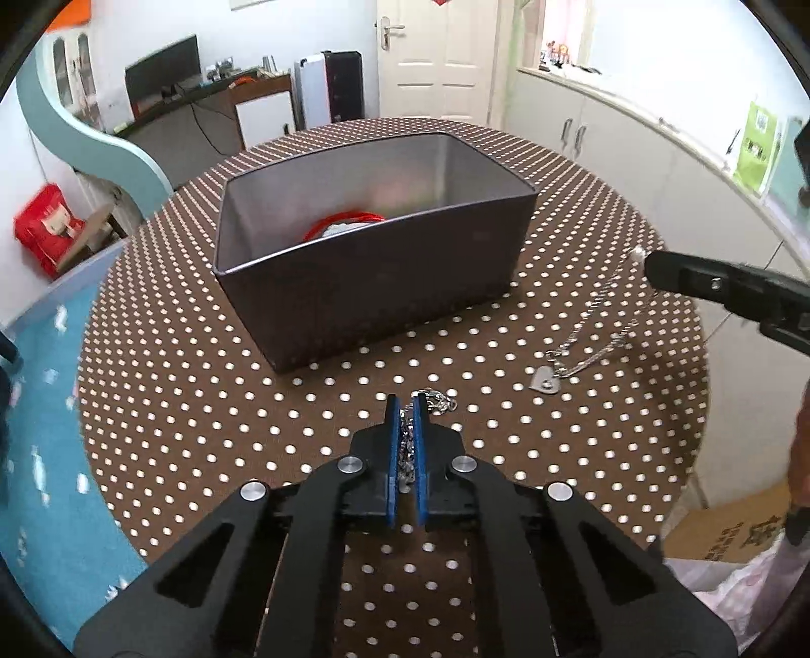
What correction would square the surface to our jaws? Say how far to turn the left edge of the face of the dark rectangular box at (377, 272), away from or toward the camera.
turn it away from the camera by 24°

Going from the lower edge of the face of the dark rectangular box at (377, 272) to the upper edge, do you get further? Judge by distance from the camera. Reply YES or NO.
NO

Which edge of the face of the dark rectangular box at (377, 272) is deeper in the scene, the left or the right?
the right edge

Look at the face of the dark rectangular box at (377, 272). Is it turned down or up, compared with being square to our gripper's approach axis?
down

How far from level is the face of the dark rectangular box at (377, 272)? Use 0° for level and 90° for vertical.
90°

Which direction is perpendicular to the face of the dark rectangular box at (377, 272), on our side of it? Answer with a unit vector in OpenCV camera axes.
x=0.41, y=0.73, z=-0.55

